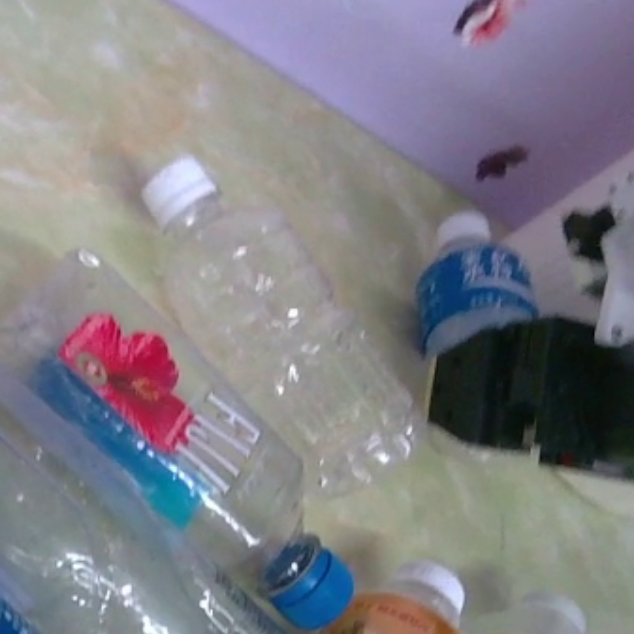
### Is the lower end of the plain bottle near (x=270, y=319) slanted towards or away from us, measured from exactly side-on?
Towards.

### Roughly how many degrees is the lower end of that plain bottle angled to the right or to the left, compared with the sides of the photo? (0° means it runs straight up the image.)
Right by 38°.

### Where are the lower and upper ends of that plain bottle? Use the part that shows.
(x=387, y=470) and (x=156, y=175)

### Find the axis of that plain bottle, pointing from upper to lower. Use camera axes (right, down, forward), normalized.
(0.61, 0.78, -0.12)

